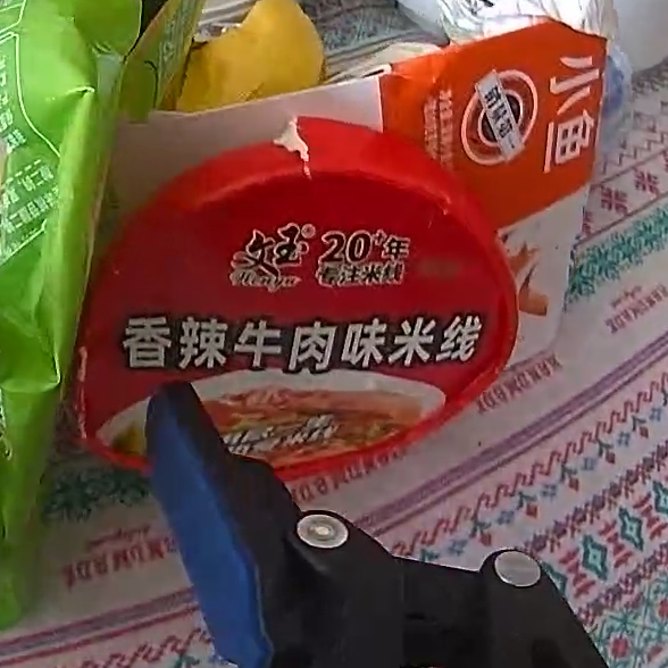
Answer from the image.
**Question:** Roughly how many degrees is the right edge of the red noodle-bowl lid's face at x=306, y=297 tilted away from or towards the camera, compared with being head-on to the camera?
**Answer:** Away by 15°.

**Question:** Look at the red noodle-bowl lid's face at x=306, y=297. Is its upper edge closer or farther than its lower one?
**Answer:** Closer.

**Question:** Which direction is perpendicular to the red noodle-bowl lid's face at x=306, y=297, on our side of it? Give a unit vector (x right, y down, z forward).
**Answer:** (0.22, 0.66, -0.72)

